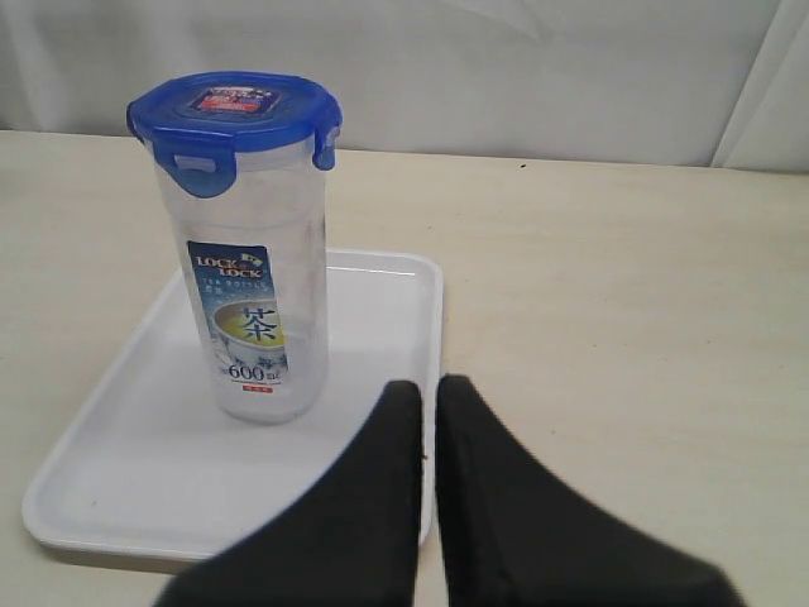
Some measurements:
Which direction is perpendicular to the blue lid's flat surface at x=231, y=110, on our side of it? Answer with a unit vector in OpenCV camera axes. (0.05, -0.81, -0.59)
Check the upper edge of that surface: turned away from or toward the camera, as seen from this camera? away from the camera
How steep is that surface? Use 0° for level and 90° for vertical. 1°
